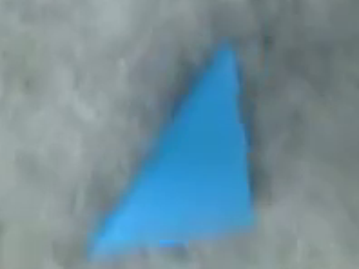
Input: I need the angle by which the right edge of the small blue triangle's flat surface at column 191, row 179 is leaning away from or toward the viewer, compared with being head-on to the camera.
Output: away by 9 degrees
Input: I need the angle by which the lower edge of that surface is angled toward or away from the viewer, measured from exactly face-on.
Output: away by 16 degrees
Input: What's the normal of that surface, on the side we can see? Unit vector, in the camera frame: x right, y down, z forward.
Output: (0.13, 0.22, -0.97)
